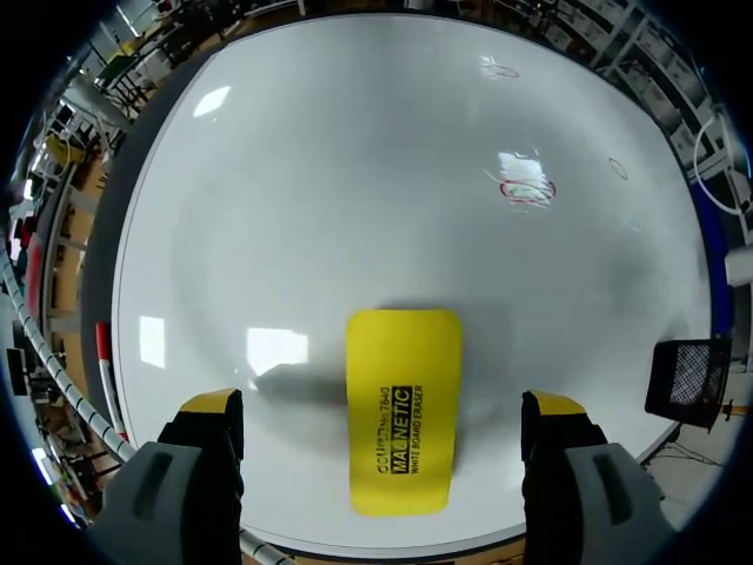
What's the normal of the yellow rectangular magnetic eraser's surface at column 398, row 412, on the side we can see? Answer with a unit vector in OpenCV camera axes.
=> x=-0.03, y=-0.16, z=-0.99
